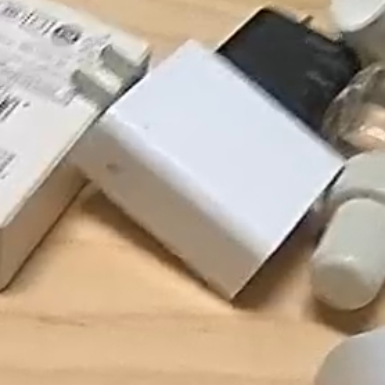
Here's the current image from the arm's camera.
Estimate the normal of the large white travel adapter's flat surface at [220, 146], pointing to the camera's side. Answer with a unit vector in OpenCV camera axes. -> (0.32, -0.52, -0.79)
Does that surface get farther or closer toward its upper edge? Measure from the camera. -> farther
